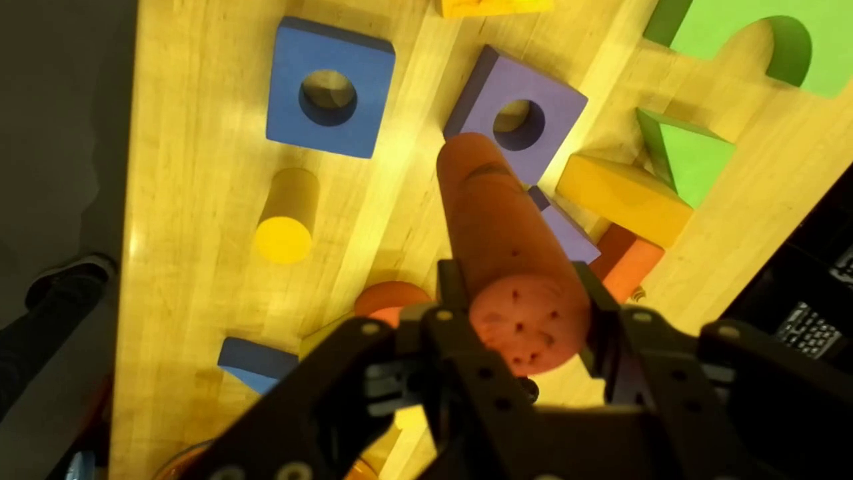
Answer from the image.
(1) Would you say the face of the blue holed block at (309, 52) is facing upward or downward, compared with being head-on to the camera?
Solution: Down.
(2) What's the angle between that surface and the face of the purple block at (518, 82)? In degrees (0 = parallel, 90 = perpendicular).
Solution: 1 degree.
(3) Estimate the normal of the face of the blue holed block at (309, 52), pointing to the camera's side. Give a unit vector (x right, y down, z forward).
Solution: (0.12, 0.55, -0.82)
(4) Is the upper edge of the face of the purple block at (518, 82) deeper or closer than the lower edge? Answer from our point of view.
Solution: Closer.
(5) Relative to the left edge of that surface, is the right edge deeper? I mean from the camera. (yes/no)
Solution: Yes.
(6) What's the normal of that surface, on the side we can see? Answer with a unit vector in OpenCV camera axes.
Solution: (0.11, 0.55, -0.82)
